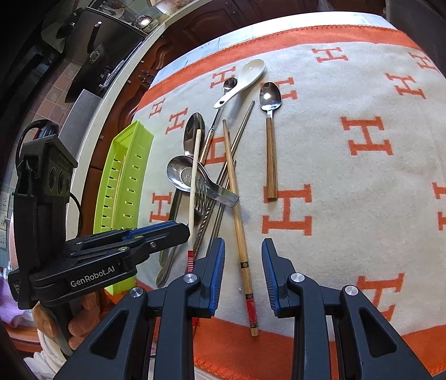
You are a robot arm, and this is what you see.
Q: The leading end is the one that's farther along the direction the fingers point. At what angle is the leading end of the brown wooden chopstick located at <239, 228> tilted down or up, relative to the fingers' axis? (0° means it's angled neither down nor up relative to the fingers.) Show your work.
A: Ends: upper <224, 119>; lower <255, 336>
Axis, lower to upper (right, down, forward): [-0.11, -0.93, 0.36]
Fingers: [0.10, -0.20, 0.98]
Result: Up by 58 deg.
